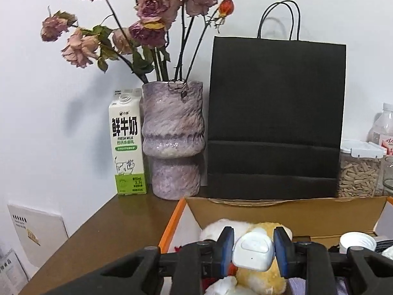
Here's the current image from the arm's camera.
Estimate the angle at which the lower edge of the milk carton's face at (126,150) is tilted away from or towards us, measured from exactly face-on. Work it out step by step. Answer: Normal (right, down, forward): x=0.02, y=0.20, z=-0.98
Result: Away from us by 12°
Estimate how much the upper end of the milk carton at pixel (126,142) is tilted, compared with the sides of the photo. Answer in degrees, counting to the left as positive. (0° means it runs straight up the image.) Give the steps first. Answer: Ends: upper (125,89); lower (132,195)
Result: 4
